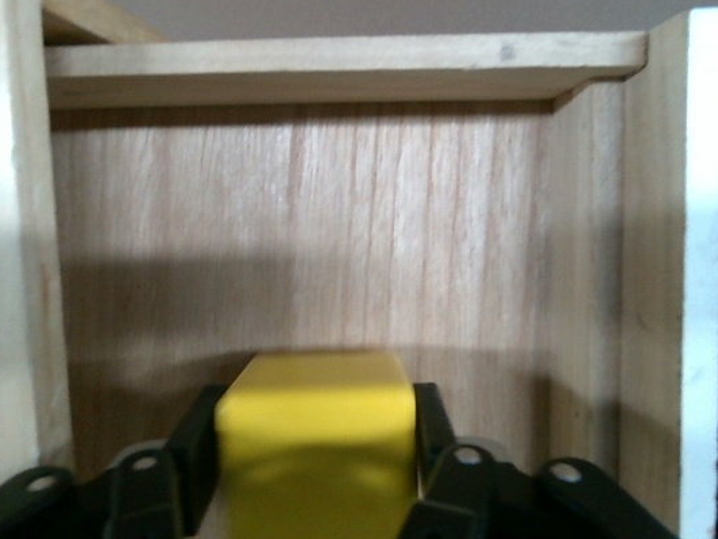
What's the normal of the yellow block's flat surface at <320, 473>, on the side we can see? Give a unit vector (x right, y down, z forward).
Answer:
x=-0.02, y=0.08, z=-1.00
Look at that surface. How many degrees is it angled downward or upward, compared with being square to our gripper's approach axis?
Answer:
8° up
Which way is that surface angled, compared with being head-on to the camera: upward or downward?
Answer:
down
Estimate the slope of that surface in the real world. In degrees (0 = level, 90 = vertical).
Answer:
6°
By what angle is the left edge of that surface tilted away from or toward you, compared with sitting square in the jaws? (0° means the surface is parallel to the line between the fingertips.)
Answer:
2° away
